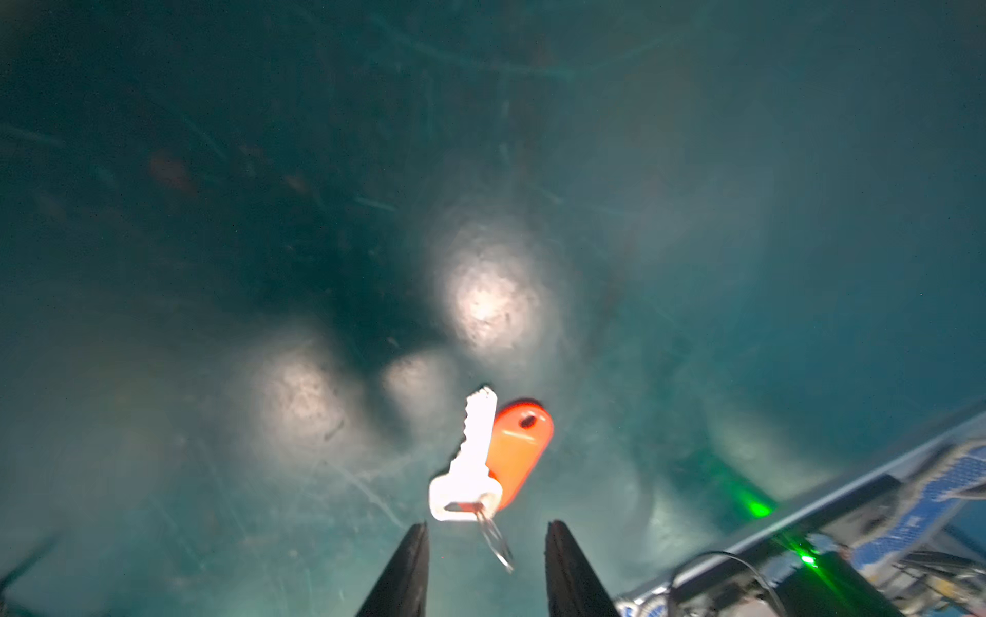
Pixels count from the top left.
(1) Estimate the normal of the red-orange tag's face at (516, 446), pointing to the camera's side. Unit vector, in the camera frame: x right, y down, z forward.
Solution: x=0.28, y=0.43, z=-0.86
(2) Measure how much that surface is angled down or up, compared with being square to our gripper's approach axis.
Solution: 4° down
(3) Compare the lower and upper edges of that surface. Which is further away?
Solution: The lower edge
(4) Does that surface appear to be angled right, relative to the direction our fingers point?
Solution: Yep
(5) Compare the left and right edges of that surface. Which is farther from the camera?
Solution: The right edge
